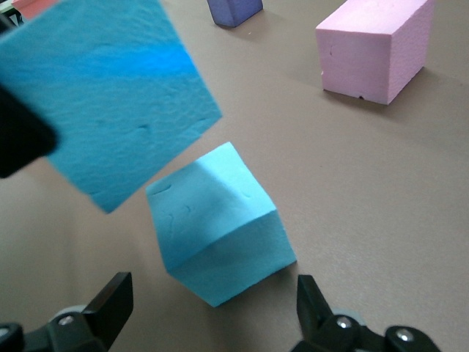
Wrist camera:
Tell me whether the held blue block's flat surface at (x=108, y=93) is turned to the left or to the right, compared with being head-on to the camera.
To the right
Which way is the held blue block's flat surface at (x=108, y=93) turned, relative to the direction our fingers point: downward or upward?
Downward
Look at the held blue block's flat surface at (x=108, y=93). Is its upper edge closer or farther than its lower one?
Closer
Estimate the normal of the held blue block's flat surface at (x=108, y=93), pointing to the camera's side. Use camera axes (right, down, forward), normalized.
[0.52, 0.43, -0.74]
